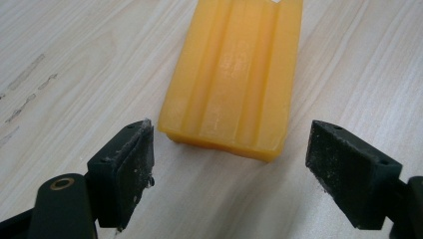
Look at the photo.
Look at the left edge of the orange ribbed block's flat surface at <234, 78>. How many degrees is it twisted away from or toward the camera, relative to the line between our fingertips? 5° away
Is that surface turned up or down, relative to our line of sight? Up
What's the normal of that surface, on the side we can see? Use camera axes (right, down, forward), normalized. [-0.09, -0.32, -0.94]
